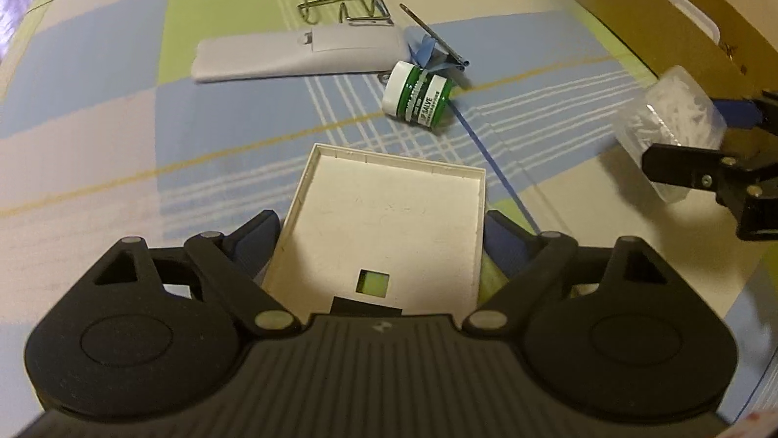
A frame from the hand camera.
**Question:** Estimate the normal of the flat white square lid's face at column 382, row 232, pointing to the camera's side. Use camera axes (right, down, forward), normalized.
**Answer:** [0.03, -0.41, -0.91]

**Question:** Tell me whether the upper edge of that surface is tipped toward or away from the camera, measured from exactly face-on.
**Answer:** away

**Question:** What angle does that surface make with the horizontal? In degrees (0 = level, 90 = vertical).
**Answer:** 4°

